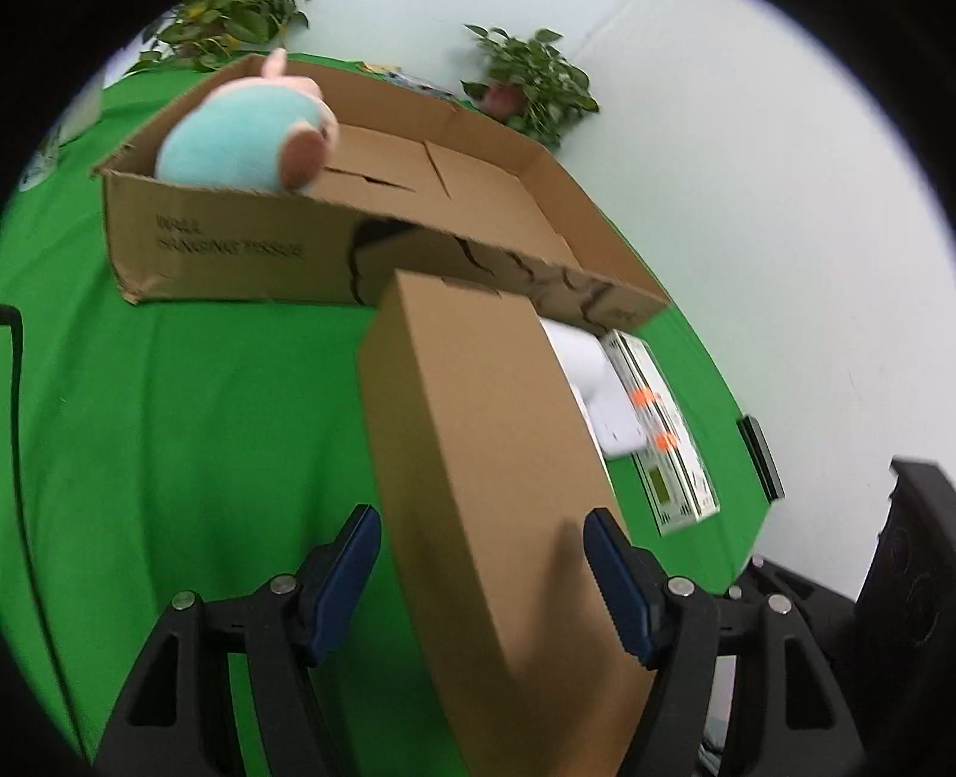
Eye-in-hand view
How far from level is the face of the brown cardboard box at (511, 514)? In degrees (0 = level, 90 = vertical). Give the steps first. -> Normal (right, down, forward): [0.46, -0.52, -0.72]
Up: [0.51, -0.52, -0.69]
Result: 4 degrees
